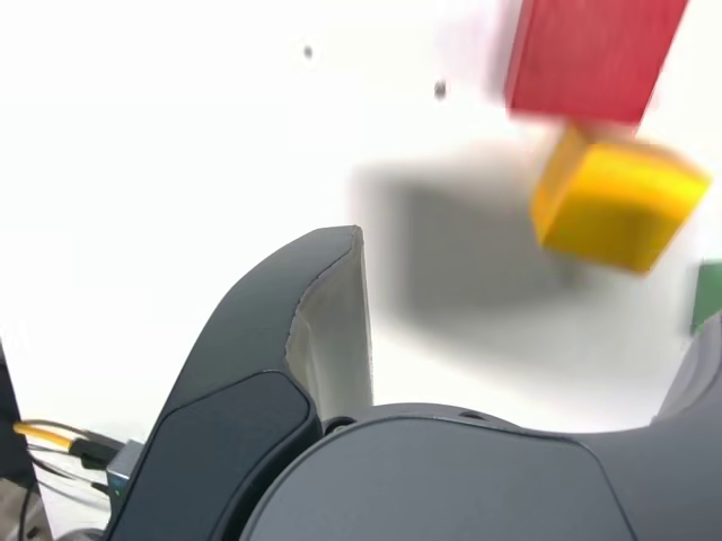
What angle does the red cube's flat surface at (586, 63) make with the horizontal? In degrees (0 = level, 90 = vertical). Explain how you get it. Normal (right, down, forward): (-0.24, 0.58, -0.78)
Up: (-0.21, 0.49, -0.84)
Result: 6°
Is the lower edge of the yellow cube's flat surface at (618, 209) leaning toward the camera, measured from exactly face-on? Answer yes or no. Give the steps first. Normal (right, down, forward): (-0.31, 0.58, -0.75)
Result: No
